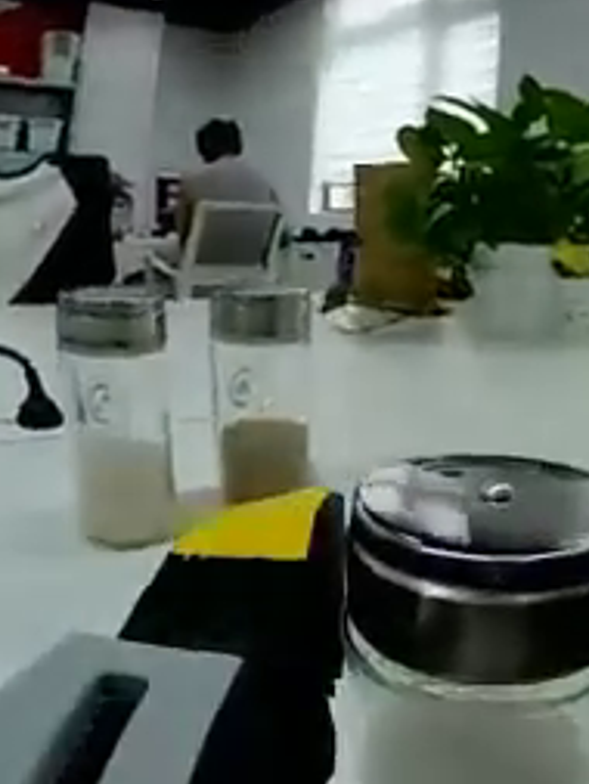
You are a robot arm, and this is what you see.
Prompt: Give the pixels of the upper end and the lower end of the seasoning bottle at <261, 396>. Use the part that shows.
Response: <258, 287> and <268, 504>

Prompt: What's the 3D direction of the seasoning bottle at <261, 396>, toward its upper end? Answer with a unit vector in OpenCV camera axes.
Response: [-0.01, -0.96, -0.29]

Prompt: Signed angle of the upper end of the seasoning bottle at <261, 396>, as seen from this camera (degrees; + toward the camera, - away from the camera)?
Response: 18

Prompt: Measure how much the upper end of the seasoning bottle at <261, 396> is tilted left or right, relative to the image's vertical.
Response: 2 degrees left.

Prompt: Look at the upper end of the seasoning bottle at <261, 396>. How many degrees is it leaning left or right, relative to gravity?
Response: 0 degrees.

